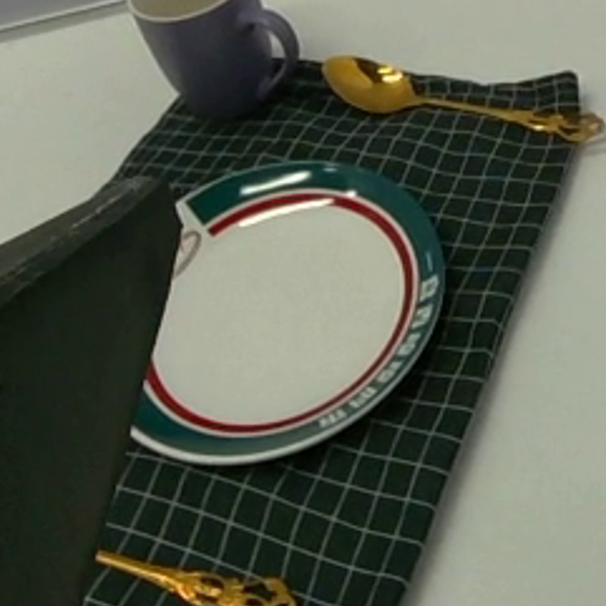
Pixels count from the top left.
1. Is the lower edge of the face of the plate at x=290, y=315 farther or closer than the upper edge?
Closer
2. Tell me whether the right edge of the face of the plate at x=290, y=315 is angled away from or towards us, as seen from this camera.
Towards
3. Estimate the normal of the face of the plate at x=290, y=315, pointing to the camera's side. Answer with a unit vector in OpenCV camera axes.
(-0.28, -0.57, -0.77)
